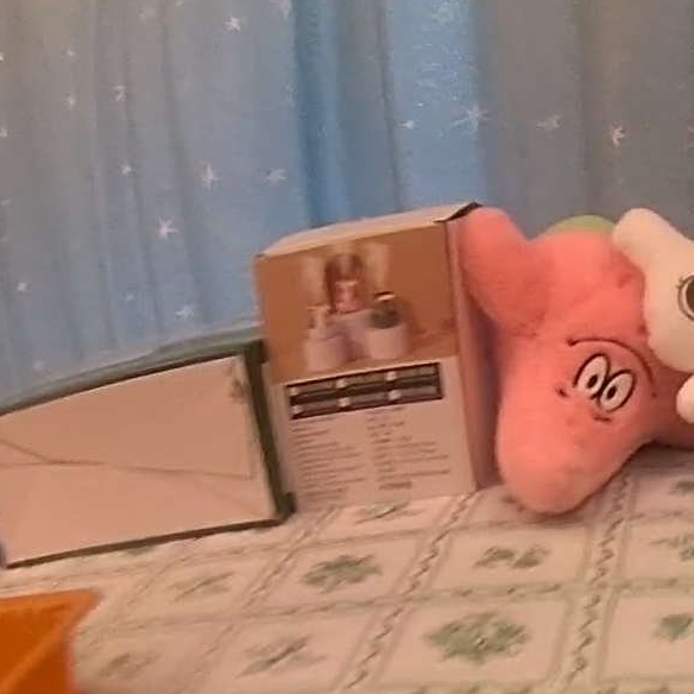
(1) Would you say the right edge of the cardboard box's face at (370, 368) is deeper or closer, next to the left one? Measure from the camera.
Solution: Closer.
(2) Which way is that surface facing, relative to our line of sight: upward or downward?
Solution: Down.
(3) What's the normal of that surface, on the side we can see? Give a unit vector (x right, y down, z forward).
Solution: [-0.34, 0.19, -0.92]
